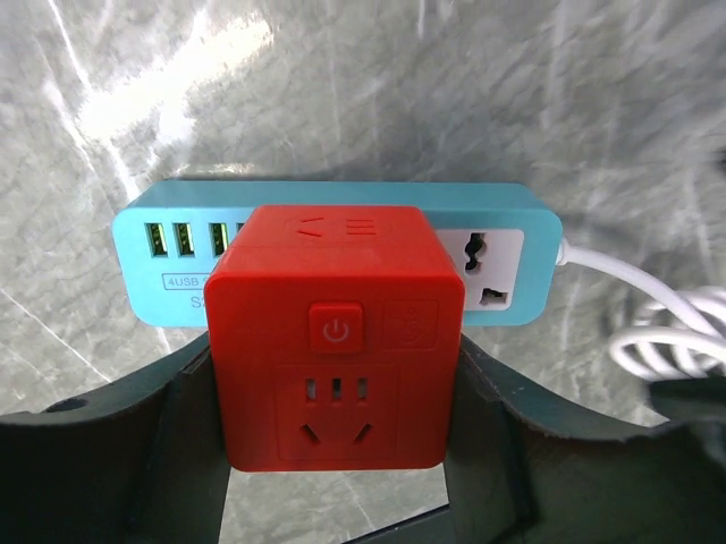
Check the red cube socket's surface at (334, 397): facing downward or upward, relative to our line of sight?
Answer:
Down
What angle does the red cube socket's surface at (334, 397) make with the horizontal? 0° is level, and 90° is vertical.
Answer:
3°
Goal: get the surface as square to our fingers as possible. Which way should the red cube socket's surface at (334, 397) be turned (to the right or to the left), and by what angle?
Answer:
Turn it 3° left
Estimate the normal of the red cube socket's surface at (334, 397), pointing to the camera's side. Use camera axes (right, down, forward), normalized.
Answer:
[0.04, 0.37, -0.93]
